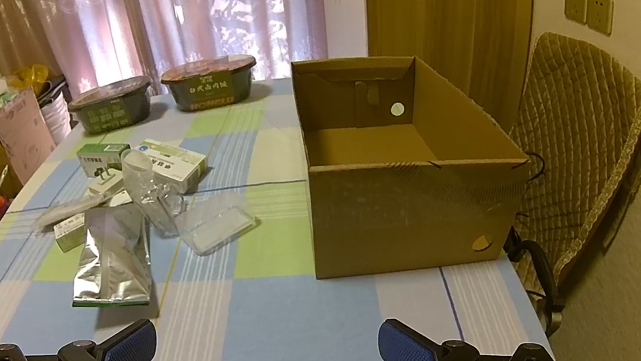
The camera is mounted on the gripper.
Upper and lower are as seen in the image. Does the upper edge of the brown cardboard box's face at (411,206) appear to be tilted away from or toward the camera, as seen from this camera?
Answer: Toward.
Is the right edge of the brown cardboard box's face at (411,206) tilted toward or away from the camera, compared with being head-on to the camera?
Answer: Away.
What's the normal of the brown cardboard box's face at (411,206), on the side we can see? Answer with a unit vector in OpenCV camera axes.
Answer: (0.09, 0.56, -0.82)
